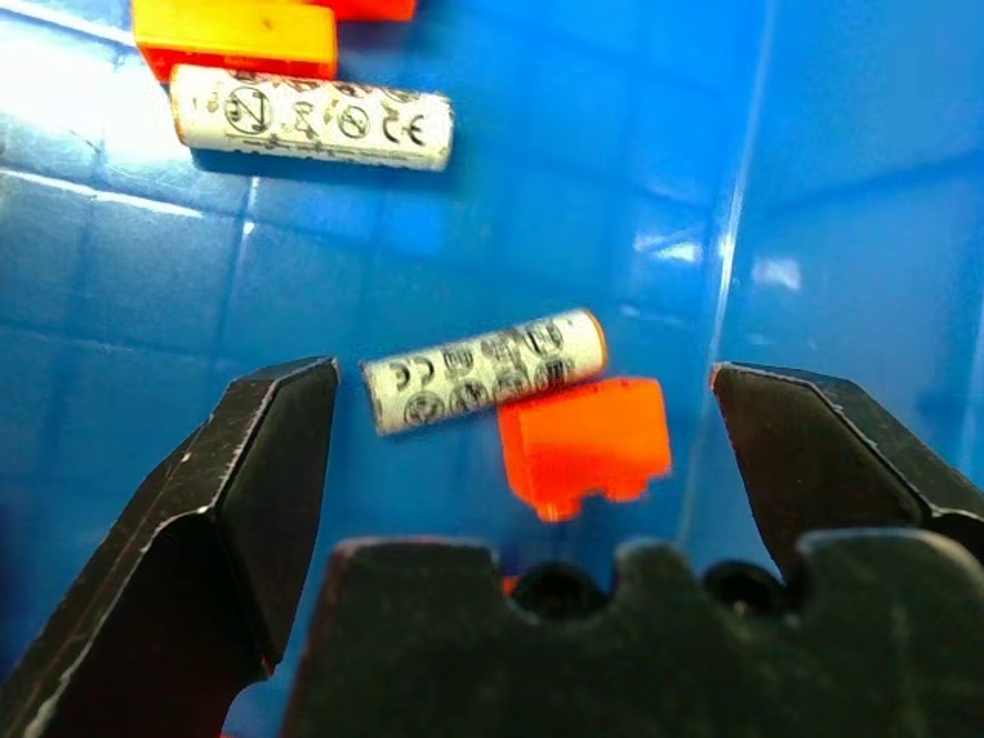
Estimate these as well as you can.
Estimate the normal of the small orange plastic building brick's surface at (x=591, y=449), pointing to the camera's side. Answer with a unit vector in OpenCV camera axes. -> [0.25, -0.01, -0.97]
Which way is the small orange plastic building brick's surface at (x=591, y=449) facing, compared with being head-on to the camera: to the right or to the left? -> Right
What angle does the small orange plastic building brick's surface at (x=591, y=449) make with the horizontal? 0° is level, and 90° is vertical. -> 3 degrees
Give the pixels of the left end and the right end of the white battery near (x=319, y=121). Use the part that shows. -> (x=171, y=104) and (x=452, y=138)
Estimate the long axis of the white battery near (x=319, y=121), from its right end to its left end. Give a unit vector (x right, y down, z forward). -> [-0.95, -0.01, -0.31]
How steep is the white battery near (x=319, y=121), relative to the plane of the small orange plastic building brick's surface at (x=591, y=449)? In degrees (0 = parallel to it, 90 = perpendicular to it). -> 3 degrees
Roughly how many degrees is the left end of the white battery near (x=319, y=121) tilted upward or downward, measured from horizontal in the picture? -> 7 degrees up
